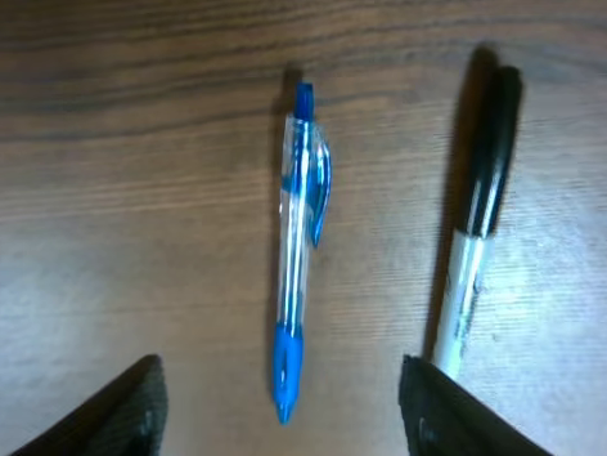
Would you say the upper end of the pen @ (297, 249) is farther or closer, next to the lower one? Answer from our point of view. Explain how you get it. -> Ends: upper (313, 84); lower (280, 423)
Axis, lower to upper (right, down, forward): x=0.09, y=-0.90, z=-0.43
Result: closer
